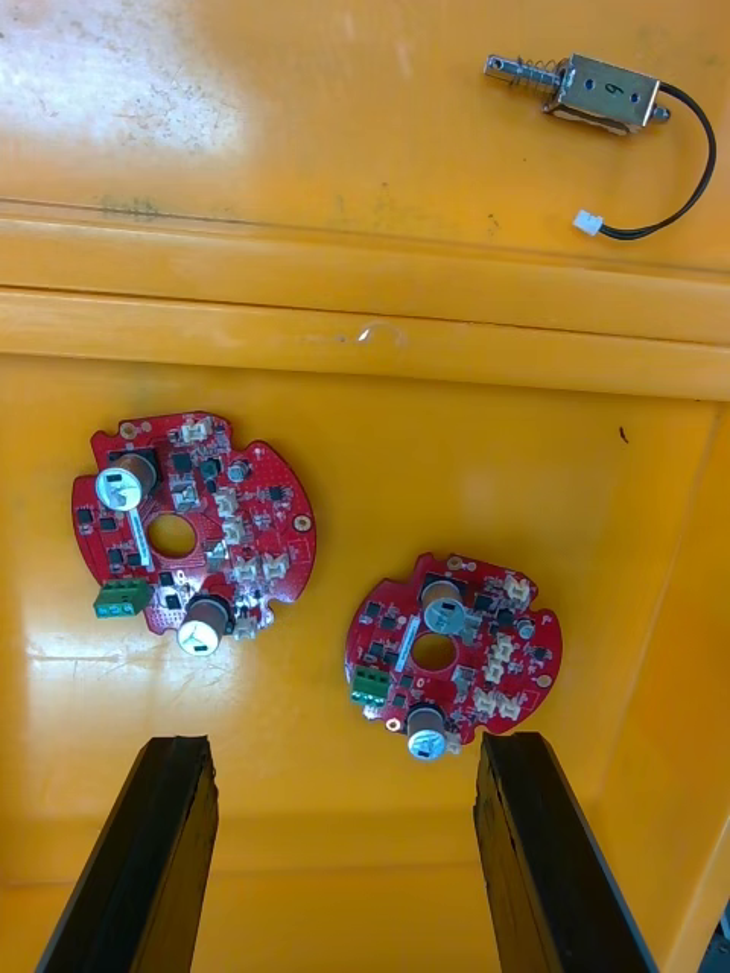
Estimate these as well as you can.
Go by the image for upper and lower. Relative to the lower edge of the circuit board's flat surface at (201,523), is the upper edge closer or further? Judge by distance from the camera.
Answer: Closer.
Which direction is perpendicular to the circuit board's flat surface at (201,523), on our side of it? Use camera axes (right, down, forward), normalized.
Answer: [-0.04, 0.40, -0.92]
